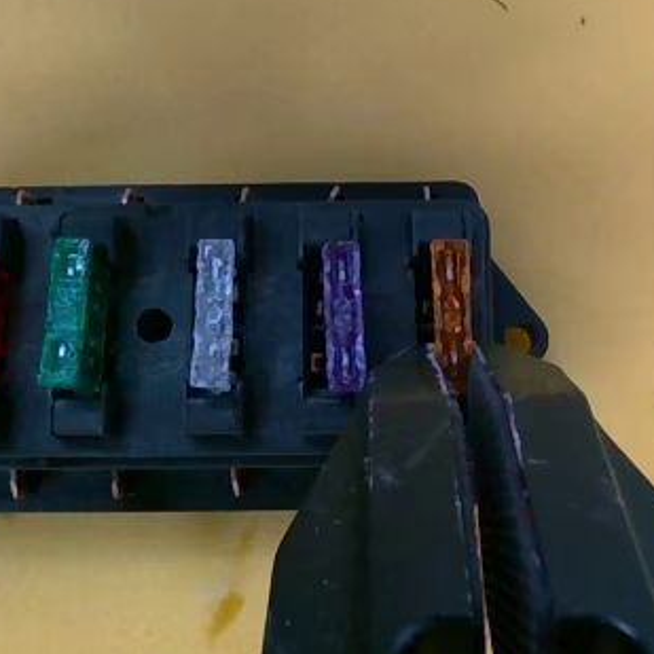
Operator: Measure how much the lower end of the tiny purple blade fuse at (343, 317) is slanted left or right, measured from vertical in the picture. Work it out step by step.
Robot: Ends: lower (347, 392); upper (340, 241)
Result: Right by 3°.
